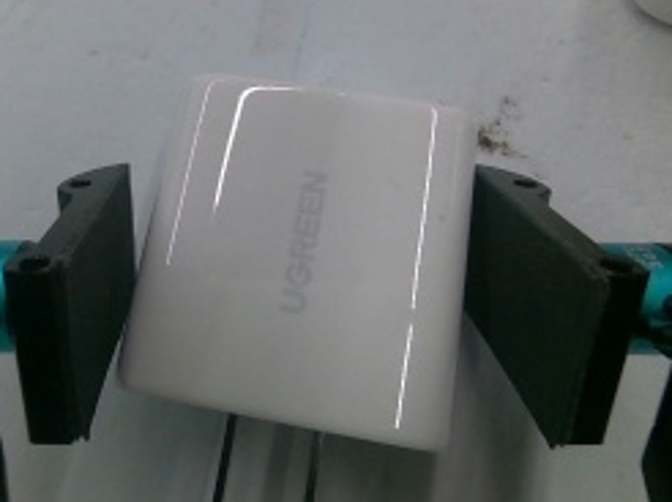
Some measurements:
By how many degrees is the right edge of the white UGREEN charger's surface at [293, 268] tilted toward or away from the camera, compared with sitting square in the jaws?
Toward the camera by 3°.

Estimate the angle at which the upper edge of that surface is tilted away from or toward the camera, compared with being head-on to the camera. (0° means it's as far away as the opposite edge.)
Away from the camera by 9°.

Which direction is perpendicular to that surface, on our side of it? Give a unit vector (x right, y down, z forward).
[0.09, -0.18, -0.98]

